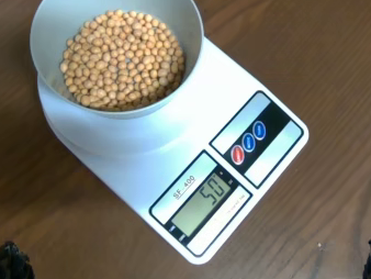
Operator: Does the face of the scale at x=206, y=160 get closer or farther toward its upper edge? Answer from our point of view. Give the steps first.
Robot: Normal (right, down, forward): [0.11, -0.21, -0.97]
Result: Farther.
